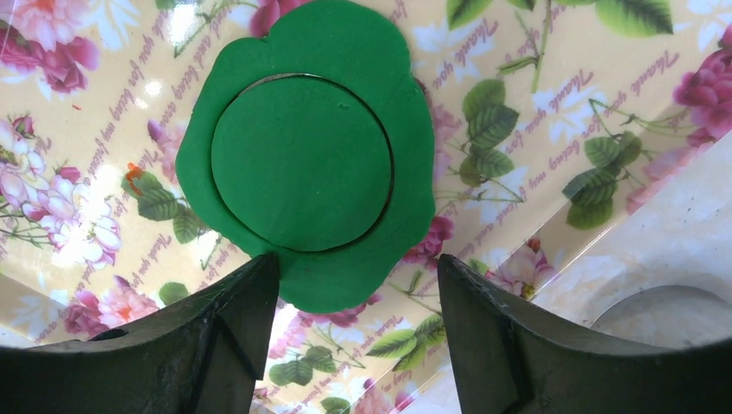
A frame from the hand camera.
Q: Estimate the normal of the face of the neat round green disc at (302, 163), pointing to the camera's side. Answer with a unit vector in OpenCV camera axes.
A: [-0.05, 0.40, -0.91]
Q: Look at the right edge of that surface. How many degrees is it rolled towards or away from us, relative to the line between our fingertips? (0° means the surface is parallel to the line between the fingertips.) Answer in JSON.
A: {"direction": "towards", "degrees": 3}
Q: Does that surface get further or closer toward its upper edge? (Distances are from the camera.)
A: closer
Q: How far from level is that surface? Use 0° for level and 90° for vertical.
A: 1 degree
